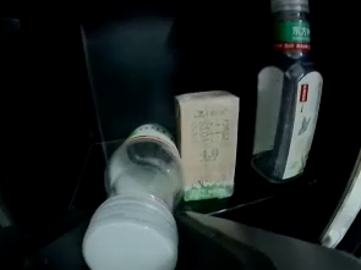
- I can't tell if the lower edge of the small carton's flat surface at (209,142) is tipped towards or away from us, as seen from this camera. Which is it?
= Away
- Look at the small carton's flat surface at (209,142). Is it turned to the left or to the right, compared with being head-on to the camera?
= Right
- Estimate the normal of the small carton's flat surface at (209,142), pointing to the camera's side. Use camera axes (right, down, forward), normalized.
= (0.12, 0.40, -0.91)
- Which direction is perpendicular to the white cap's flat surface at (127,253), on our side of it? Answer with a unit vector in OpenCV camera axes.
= (0.15, 0.19, -0.97)
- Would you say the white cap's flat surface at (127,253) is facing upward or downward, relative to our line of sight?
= Down
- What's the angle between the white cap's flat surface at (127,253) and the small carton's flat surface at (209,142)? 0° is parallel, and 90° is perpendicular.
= 12 deg
